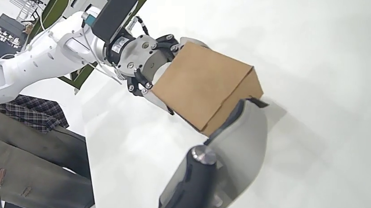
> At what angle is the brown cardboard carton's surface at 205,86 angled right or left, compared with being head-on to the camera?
left by 16°
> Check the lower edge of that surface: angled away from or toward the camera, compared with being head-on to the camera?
toward the camera
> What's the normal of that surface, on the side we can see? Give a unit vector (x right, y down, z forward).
(-0.32, -0.30, -0.90)
